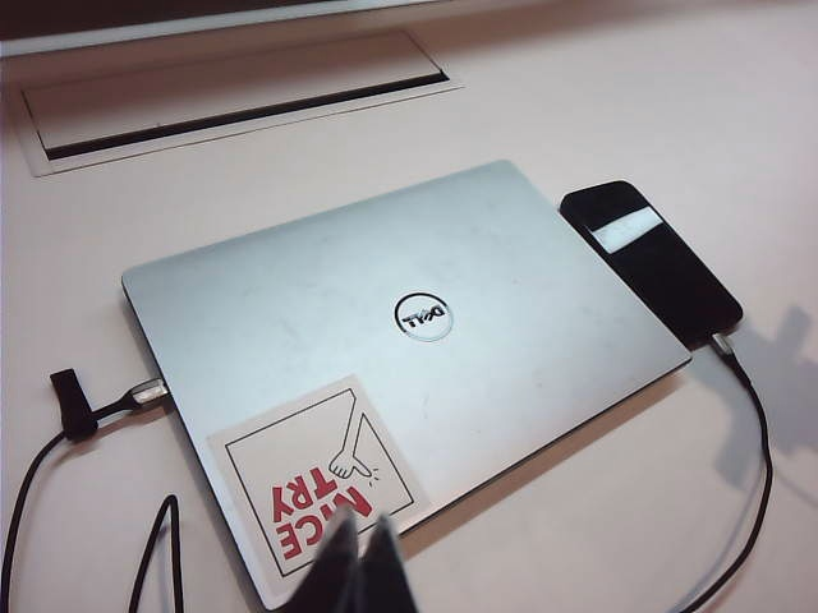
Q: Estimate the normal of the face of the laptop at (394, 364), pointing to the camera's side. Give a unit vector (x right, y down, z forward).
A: (0.17, -0.59, -0.79)
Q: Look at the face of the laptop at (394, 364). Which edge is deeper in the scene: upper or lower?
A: Upper.
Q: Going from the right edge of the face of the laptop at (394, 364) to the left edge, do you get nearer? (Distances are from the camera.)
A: Yes.
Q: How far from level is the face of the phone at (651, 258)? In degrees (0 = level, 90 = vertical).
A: 0°.
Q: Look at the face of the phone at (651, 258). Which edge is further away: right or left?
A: Right.
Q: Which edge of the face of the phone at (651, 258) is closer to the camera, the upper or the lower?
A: Lower.
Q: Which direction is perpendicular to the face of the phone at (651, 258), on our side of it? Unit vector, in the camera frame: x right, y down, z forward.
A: (0.16, -0.59, -0.79)
